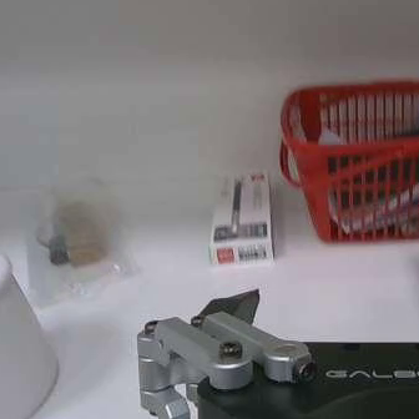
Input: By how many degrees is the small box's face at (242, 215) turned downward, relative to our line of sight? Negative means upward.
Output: -59
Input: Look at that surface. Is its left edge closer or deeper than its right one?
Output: Deeper.
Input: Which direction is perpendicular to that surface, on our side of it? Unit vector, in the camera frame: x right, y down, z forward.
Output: (-0.16, -0.86, -0.49)
